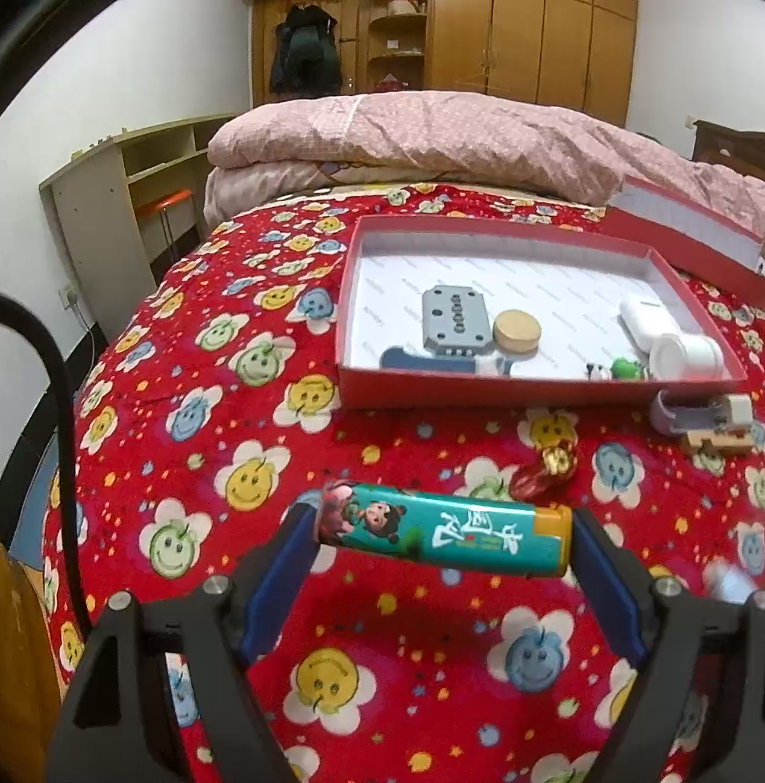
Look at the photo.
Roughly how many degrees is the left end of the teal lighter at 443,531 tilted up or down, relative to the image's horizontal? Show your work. Ends: left 317,508; right 570,545
Result: 8° up
